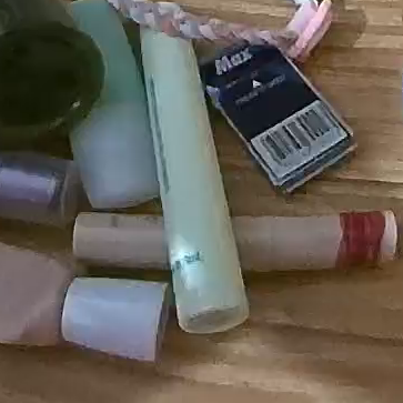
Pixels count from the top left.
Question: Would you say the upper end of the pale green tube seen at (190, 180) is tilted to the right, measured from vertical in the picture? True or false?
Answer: false

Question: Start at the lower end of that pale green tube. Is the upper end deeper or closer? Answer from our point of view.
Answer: deeper

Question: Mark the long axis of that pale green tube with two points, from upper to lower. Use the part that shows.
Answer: (163, 26) and (215, 332)

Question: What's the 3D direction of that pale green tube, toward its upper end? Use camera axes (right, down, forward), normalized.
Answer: [-0.15, -0.82, 0.55]

